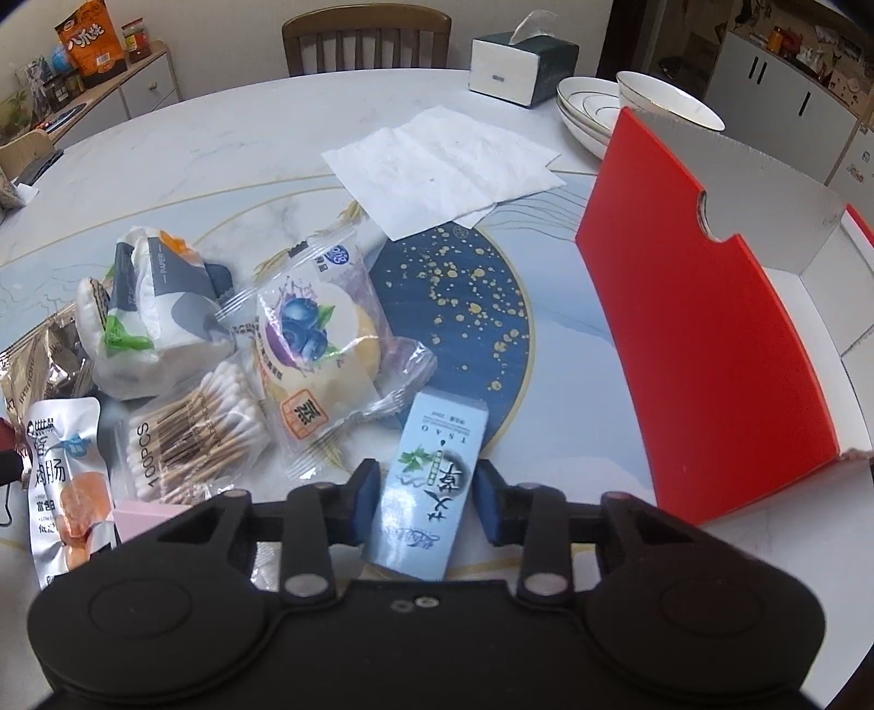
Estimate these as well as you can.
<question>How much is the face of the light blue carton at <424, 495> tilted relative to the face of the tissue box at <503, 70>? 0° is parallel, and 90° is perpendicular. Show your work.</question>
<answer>Normal (right, down, forward): x=0.08, y=-0.52, z=-0.85
Other normal: x=-0.57, y=0.67, z=-0.48
Result: 89 degrees.</answer>
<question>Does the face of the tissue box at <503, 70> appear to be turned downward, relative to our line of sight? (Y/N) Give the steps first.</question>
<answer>Normal (right, down, forward): x=-0.57, y=0.67, z=-0.48
Result: Y</answer>
